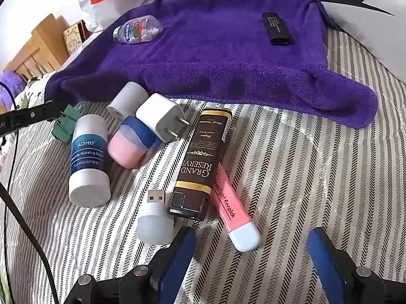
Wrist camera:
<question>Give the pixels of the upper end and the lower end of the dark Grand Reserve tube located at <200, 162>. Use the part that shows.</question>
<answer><217, 106> and <185, 218></answer>
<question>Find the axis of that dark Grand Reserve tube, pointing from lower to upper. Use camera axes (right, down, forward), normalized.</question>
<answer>[0.24, -0.85, 0.47]</answer>
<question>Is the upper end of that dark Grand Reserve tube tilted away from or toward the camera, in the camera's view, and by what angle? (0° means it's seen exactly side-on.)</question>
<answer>27 degrees away</answer>
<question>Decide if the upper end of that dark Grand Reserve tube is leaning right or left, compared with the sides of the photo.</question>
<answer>right</answer>
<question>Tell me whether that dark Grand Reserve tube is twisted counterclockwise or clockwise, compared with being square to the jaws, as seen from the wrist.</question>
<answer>clockwise</answer>
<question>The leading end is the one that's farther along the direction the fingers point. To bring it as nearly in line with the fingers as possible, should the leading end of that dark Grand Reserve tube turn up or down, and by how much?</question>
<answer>turn it 51 degrees down</answer>
